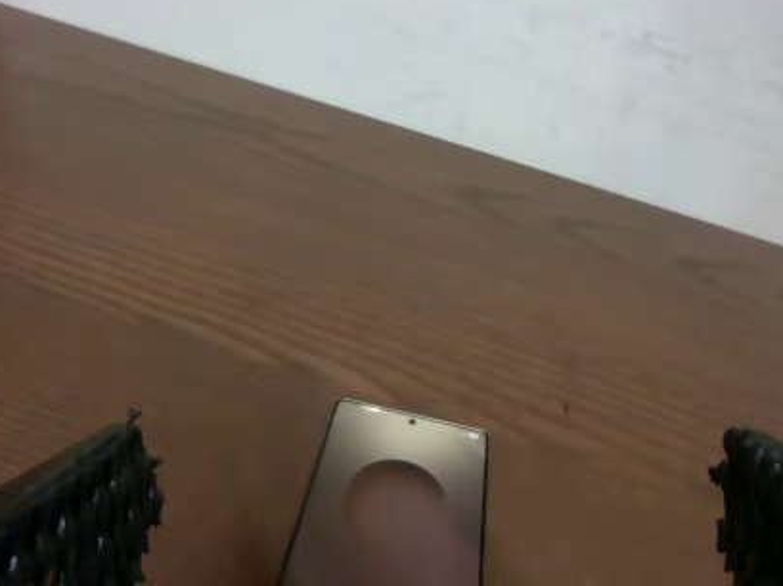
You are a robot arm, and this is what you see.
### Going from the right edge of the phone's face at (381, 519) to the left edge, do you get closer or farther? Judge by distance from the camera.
closer

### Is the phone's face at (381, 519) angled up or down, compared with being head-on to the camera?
up

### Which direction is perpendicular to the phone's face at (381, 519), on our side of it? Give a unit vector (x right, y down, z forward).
[0.20, -0.77, -0.61]

